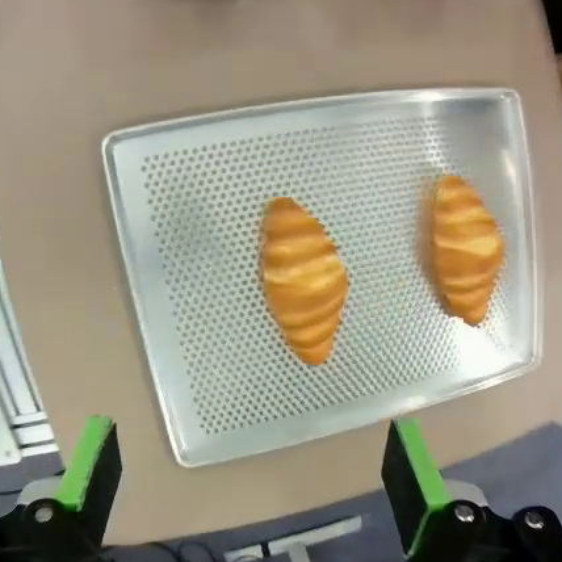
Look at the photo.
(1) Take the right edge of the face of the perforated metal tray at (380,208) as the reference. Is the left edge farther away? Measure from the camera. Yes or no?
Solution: no
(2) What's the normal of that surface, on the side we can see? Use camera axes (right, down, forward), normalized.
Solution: [0.21, 0.18, -0.96]
